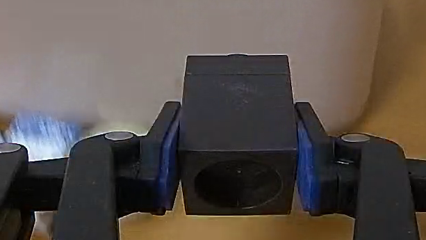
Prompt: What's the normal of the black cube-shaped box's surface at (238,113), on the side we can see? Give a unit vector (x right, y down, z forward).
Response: [-0.04, -0.70, -0.72]

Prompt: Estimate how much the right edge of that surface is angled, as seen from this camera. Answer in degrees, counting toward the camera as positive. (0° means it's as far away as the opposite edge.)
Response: 1

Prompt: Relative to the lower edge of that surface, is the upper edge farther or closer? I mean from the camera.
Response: Farther.

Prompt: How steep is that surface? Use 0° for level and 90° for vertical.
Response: 5 degrees.

